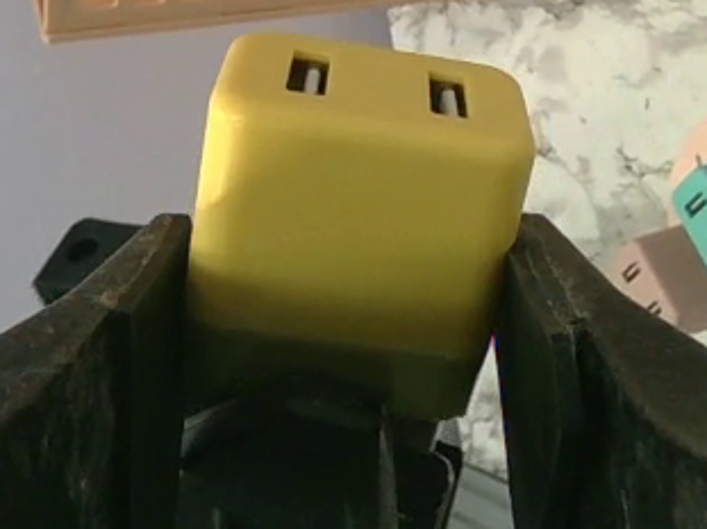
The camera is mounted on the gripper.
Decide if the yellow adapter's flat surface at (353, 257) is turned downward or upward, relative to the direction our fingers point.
up
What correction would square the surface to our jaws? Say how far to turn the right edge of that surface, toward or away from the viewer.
turn it 1° away from the viewer
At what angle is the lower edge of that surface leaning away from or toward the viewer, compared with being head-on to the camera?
36° away
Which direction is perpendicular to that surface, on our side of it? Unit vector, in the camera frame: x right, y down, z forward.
(-0.05, 0.59, -0.81)
